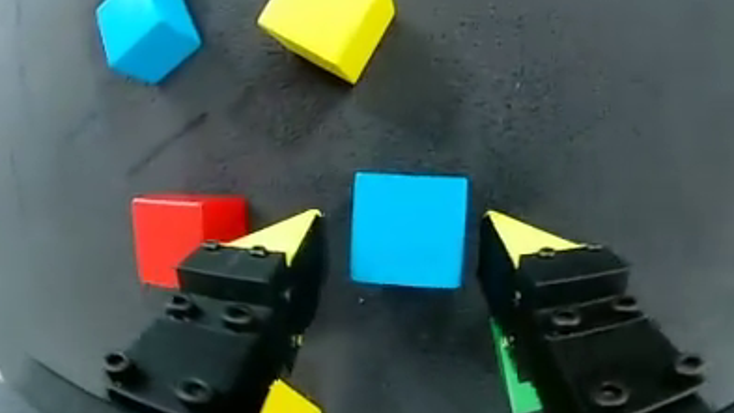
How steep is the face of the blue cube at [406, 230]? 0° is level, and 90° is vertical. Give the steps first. Normal (right, down, forward): [-0.18, 0.05, -0.98]
Up: [-0.17, 0.09, -0.98]
Result: 3 deg.
